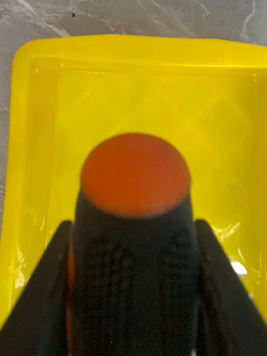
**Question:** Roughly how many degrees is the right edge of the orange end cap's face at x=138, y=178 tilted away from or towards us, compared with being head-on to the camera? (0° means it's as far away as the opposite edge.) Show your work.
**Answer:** Normal (right, down, forward): x=0.02, y=-0.55, z=-0.83
Result: 2 degrees away

